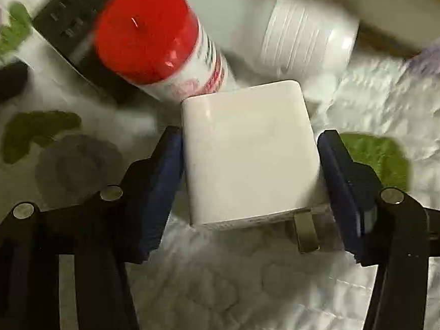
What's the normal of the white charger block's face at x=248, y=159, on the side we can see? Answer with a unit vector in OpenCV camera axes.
[-0.16, -0.23, -0.96]
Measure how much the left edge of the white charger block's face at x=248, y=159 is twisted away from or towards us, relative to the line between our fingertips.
Away by 4°.
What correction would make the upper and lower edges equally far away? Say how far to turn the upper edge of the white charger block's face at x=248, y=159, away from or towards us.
Turn it towards us by 14°.
